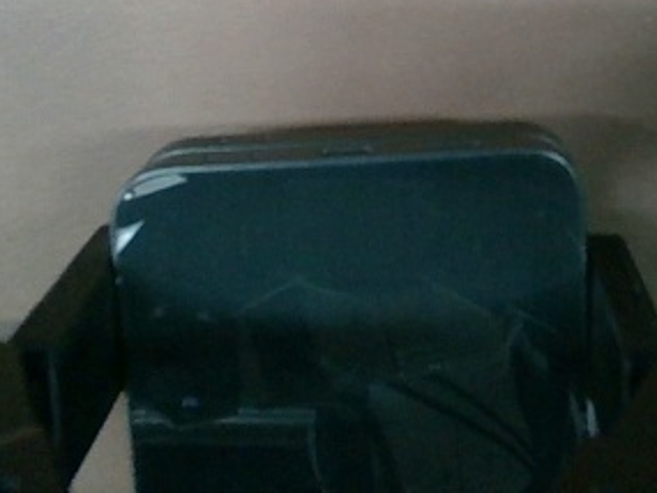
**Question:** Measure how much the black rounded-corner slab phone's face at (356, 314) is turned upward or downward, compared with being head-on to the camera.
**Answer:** down by 26°

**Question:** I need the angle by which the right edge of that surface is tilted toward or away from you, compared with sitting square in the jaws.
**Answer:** away by 4°

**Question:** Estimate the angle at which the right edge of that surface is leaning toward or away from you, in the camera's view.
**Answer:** 0°

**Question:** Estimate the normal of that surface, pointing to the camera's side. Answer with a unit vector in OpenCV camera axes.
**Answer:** (-0.03, 0.37, -0.93)

